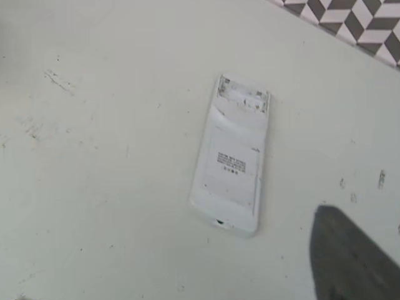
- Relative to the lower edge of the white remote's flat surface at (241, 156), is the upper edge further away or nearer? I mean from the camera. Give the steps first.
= Normal (right, down, forward): (0.35, -0.52, -0.78)
Result: Further away
